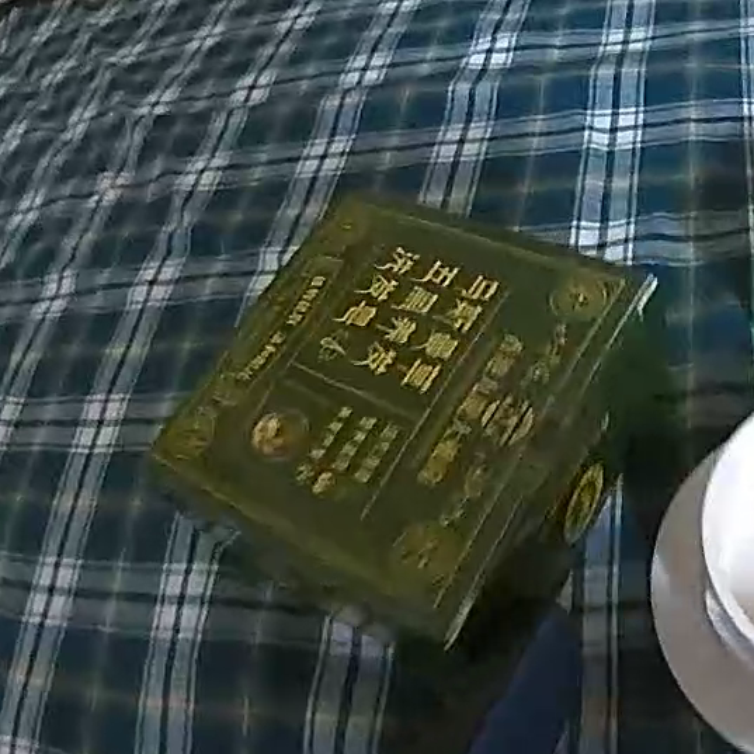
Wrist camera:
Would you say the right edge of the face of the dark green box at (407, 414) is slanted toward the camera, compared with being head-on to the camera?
yes
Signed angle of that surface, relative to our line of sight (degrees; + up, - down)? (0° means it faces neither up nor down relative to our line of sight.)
34
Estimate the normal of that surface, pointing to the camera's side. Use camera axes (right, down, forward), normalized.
(-0.33, -0.57, -0.75)
